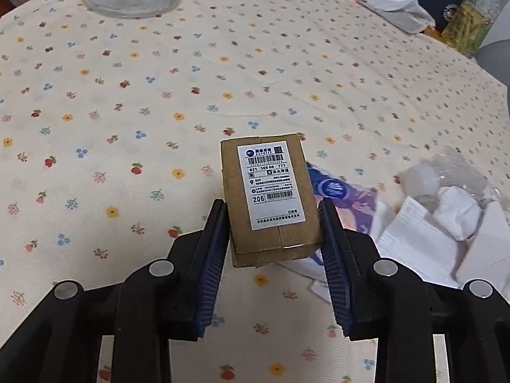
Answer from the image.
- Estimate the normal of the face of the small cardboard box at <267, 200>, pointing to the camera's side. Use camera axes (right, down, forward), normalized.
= [0.00, -0.31, -0.95]
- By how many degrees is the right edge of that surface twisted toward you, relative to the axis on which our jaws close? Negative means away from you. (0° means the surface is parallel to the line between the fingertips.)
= -2
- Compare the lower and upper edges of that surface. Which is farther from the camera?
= The upper edge.
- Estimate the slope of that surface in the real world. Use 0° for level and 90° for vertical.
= 22 deg.
